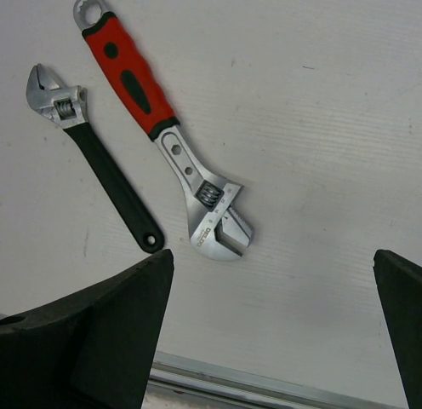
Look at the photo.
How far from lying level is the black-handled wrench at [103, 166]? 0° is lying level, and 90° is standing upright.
1°
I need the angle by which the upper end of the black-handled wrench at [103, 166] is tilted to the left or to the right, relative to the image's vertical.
34° left
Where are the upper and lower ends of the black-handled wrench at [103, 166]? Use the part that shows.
[35, 66] and [159, 249]
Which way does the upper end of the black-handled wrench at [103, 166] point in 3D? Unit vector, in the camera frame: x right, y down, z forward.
(-0.55, -0.83, 0.07)
